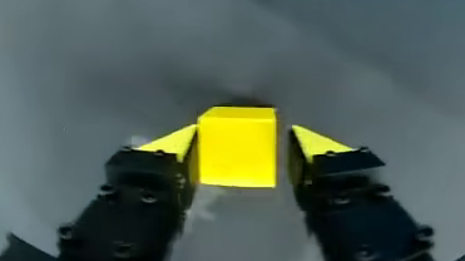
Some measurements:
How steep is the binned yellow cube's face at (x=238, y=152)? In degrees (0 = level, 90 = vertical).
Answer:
4°
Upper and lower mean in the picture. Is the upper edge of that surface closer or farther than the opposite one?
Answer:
closer
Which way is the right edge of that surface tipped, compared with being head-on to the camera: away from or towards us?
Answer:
towards us
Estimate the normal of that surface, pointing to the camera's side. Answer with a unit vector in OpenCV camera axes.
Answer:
x=-0.16, y=0.16, z=-0.97
